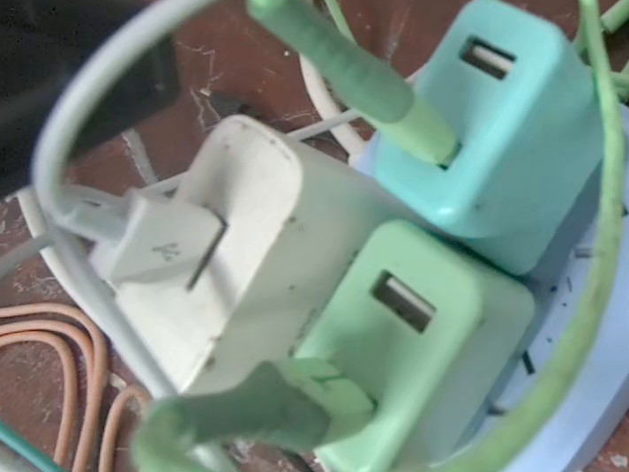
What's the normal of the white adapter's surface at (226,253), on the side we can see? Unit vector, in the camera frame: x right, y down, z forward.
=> [-0.61, -0.18, -0.77]
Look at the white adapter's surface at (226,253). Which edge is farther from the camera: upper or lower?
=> The upper edge.
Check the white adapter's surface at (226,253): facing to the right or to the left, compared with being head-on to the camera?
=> To the left.
